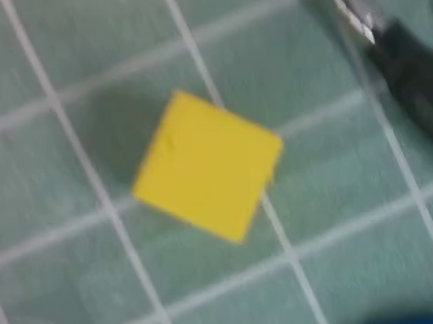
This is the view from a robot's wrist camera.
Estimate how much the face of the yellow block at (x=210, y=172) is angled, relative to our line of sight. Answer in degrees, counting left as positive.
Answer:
2
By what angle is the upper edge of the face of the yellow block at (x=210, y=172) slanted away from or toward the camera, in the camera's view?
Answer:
Away from the camera by 3°.
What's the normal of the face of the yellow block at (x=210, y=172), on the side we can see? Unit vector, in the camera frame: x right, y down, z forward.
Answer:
(-0.02, -0.07, -1.00)
